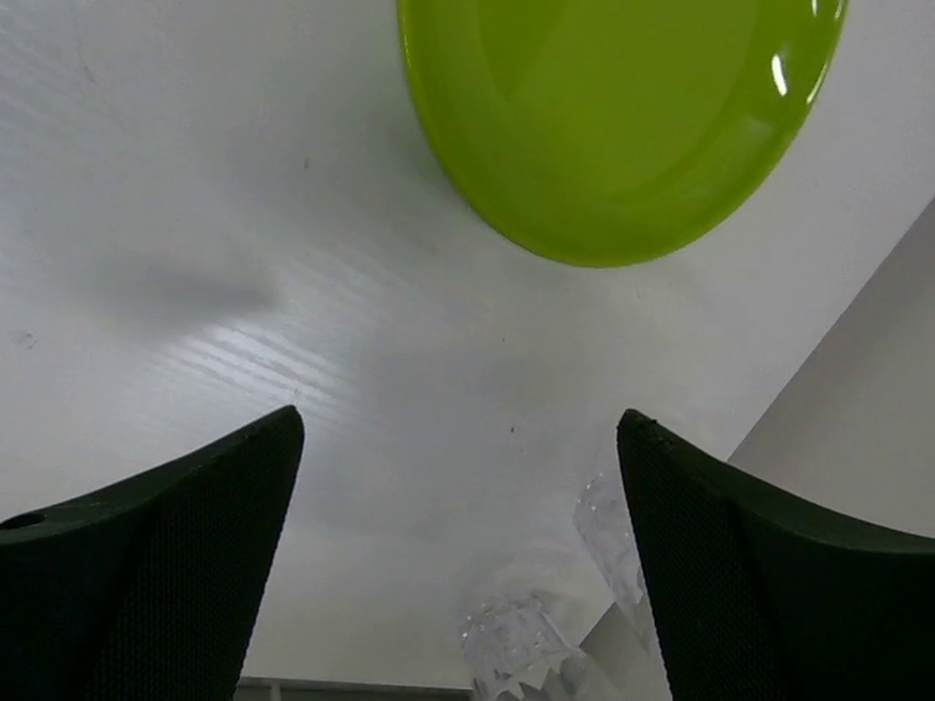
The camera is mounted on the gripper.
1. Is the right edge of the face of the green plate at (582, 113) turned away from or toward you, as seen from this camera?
Away from me
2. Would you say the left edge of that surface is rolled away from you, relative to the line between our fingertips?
No
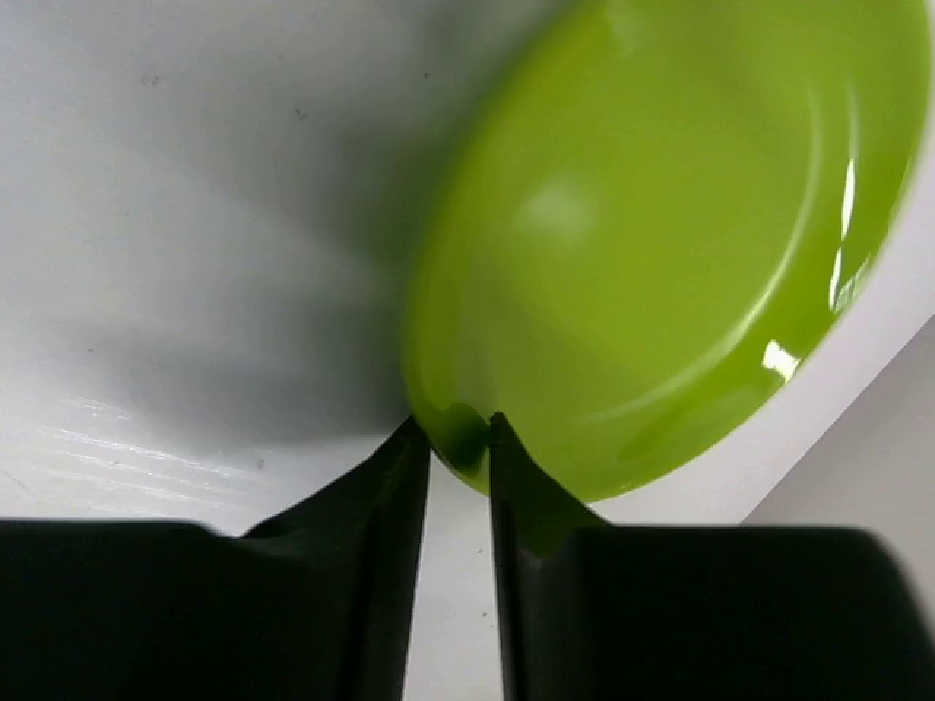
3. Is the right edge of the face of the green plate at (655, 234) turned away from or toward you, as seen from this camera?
Away from me
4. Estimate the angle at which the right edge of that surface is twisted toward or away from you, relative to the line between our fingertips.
Away from me by 25°
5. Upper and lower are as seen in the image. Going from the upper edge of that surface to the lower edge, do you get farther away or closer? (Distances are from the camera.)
Farther away
